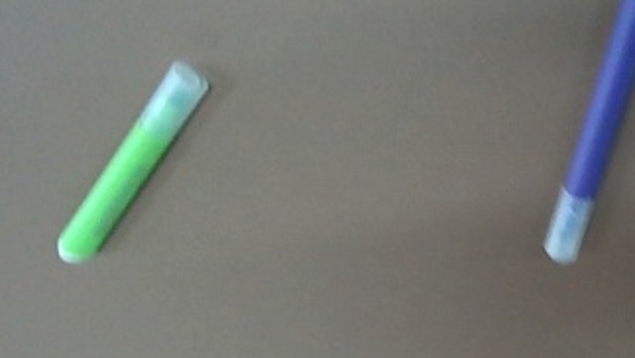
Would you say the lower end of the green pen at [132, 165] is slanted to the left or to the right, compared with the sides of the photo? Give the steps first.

Ends: lower [66, 262]; upper [196, 70]
Result: to the left

